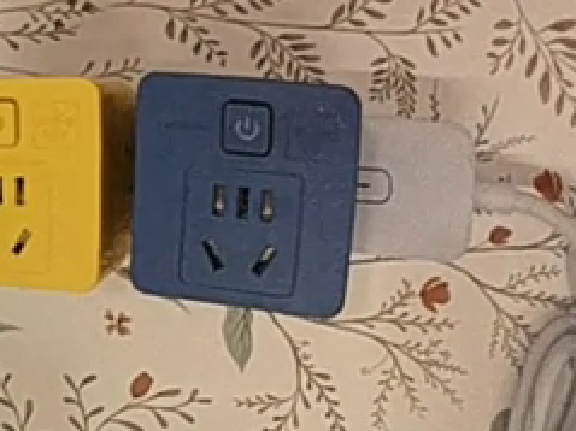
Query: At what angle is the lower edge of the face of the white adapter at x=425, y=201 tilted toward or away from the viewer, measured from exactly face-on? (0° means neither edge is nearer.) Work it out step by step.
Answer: Normal (right, down, forward): [0.00, 0.10, -0.99]
Result: away from the viewer by 5 degrees
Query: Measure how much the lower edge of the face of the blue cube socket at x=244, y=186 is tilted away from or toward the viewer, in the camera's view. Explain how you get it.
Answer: Normal (right, down, forward): [-0.03, 0.11, -0.99]
Result: away from the viewer by 5 degrees
